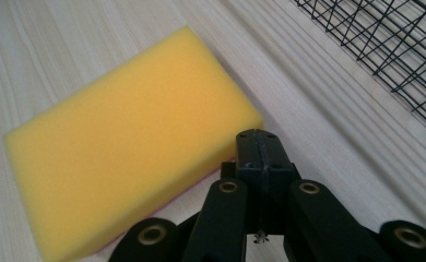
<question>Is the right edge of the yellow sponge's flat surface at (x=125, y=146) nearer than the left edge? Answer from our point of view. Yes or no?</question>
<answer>yes</answer>
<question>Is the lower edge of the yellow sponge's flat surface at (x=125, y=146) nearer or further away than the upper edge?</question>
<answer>nearer</answer>
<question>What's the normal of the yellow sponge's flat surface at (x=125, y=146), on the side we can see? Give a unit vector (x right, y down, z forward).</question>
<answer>x=-0.18, y=-0.32, z=-0.93</answer>
